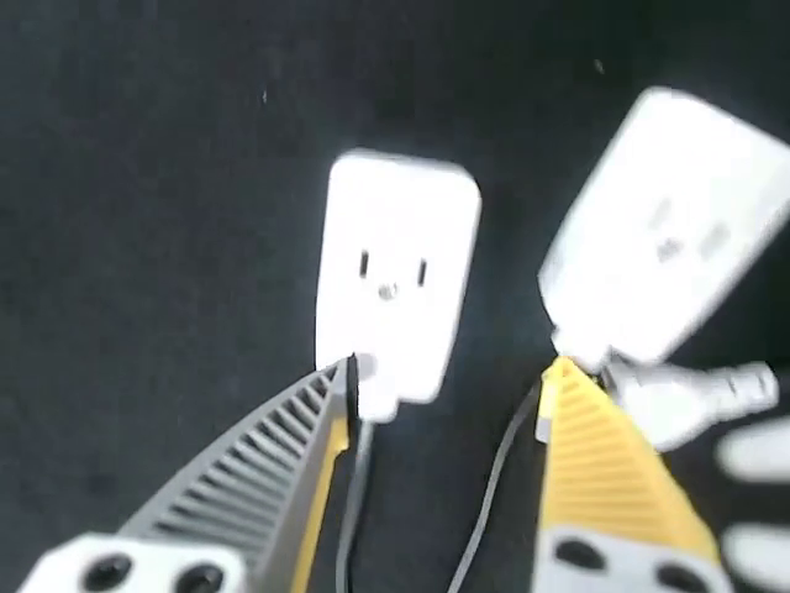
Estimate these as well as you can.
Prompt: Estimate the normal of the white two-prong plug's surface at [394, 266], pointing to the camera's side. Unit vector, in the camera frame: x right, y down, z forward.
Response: x=0.01, y=0.39, z=-0.92

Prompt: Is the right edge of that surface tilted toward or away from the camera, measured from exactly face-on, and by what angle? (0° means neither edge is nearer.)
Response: 1° away from the camera

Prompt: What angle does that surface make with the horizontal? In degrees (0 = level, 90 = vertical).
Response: 2°

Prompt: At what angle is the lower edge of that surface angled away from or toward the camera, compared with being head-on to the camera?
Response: 20° away from the camera

